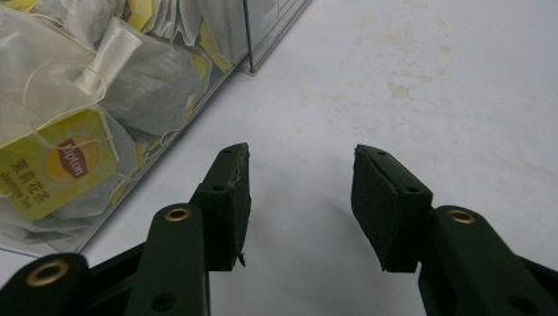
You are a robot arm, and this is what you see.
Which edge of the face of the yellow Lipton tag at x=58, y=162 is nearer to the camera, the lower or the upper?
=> the upper edge
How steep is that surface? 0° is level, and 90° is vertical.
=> 86°
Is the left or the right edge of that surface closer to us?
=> the left edge
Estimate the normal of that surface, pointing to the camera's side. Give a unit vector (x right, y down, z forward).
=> [0.86, 0.39, -0.34]
